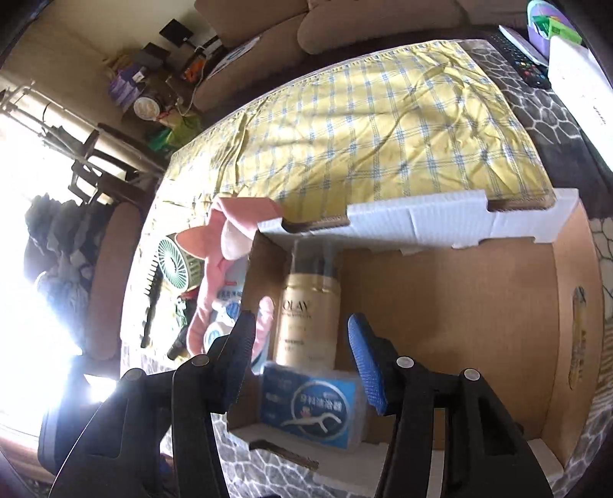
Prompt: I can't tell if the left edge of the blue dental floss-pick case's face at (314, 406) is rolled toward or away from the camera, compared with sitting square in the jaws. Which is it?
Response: Away.

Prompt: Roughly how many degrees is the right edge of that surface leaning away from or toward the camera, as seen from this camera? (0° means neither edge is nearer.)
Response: 28° toward.

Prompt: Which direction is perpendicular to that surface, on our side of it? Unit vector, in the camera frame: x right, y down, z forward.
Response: x=-0.50, y=-0.36, z=-0.79

